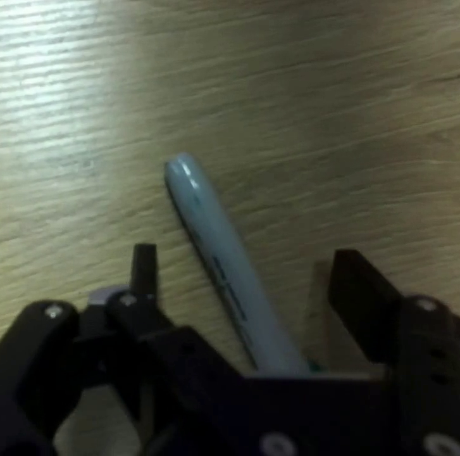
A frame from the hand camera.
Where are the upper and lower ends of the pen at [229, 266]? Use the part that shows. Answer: [176, 156] and [285, 383]
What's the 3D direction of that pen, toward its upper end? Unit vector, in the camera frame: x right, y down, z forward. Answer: [-0.43, -0.90, -0.06]
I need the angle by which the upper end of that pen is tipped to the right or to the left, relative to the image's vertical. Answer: 26° to the left
